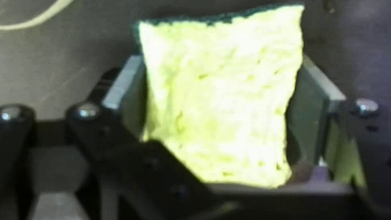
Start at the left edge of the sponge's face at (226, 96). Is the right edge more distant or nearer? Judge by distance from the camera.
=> more distant
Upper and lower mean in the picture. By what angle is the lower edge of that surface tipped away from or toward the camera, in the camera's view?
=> 15 degrees away
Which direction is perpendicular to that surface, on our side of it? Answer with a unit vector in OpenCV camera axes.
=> [0.15, 0.29, -0.95]
